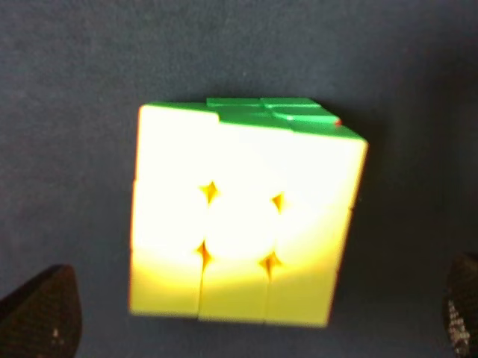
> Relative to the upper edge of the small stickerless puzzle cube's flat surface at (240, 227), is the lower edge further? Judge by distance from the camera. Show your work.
Normal (right, down, forward): [0.06, 0.30, -0.95]
Result: yes
